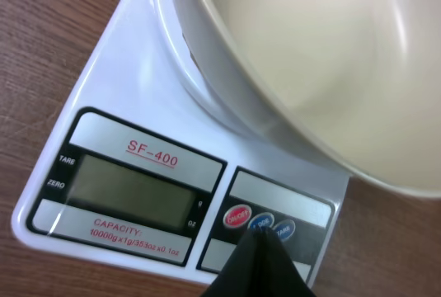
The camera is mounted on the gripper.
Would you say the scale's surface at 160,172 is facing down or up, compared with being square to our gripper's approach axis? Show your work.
Normal (right, down, forward): (0.23, 0.02, -0.97)
Fingers: (0.15, -0.44, 0.89)
Result: up

